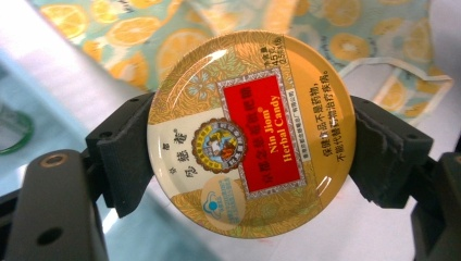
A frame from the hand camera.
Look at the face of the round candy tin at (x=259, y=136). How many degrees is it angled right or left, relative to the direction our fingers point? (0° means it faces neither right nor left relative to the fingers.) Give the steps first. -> Normal (right, down, forward): [0.04, 0.06, -1.00]
Fingers: [0.00, -0.30, 0.95]
Result: 2 degrees right
